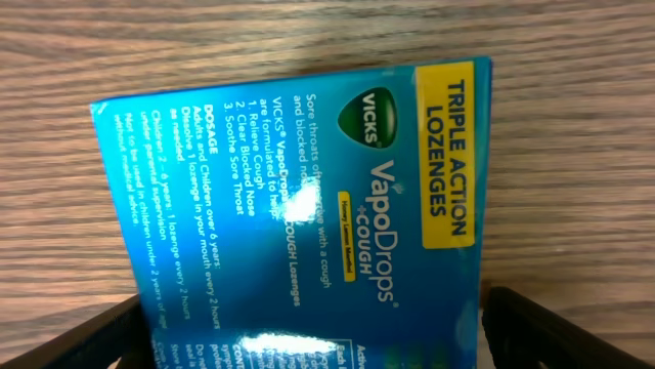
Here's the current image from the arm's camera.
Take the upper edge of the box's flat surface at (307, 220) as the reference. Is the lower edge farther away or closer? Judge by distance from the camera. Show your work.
Normal (right, down, forward): x=-0.09, y=0.21, z=-0.97
Result: farther away
